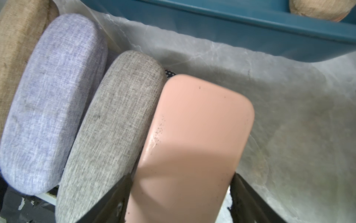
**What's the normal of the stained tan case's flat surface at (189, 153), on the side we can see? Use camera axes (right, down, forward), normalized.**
(-0.07, -0.02, -1.00)

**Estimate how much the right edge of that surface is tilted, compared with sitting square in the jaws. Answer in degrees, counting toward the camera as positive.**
4

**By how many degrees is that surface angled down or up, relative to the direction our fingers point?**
up by 28 degrees

